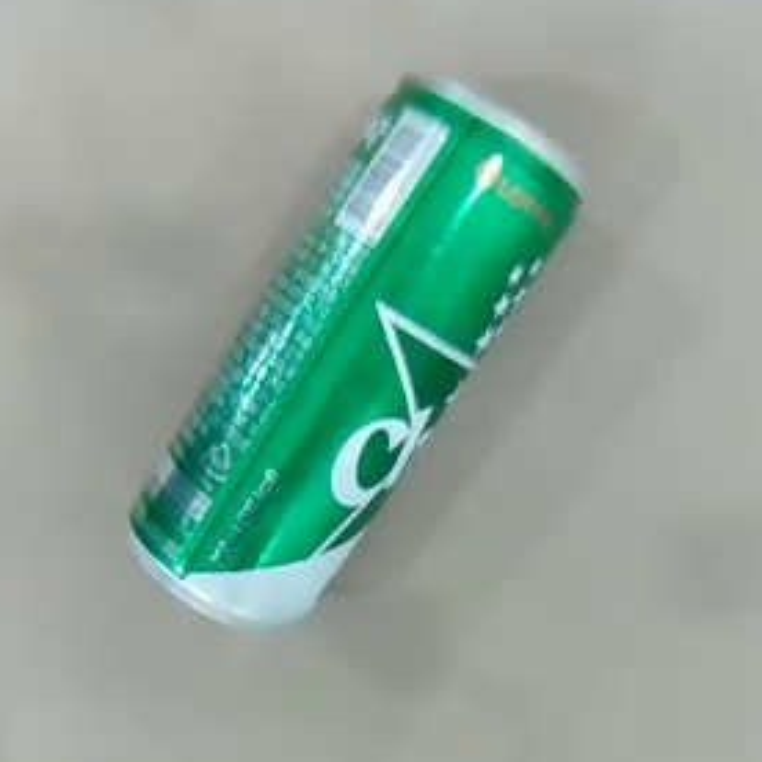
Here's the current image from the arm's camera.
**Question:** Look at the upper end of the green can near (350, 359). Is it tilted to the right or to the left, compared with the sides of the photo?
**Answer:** Right.

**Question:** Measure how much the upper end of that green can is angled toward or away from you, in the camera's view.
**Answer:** Toward by 7°.

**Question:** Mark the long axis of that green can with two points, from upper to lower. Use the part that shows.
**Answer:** (505, 110) and (200, 610)

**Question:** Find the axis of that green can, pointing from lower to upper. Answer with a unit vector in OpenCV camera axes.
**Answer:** [0.52, -0.85, -0.11]

